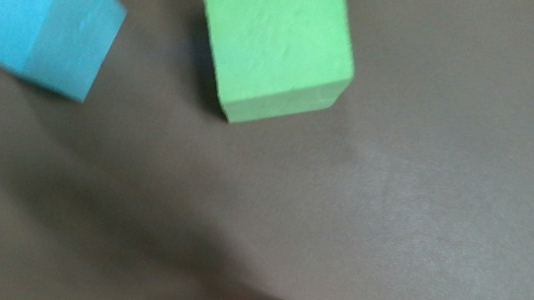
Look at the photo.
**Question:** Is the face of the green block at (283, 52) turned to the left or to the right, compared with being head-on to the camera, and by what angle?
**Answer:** 0 deg

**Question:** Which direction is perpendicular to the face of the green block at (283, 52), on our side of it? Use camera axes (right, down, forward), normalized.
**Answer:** [-0.03, -0.06, -1.00]

